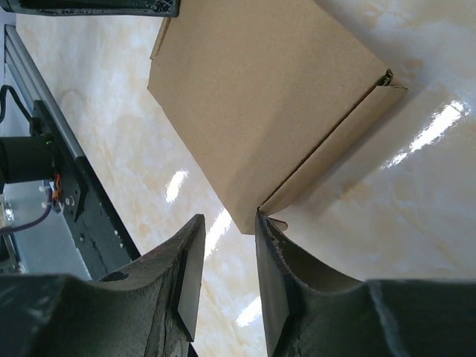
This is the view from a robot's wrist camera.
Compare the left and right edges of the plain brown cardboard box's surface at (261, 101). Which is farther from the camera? Left.
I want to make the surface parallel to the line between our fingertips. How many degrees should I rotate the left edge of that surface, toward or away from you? Turn it 42 degrees toward me.
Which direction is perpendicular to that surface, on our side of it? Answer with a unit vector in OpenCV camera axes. x=-0.66, y=0.11, z=-0.75
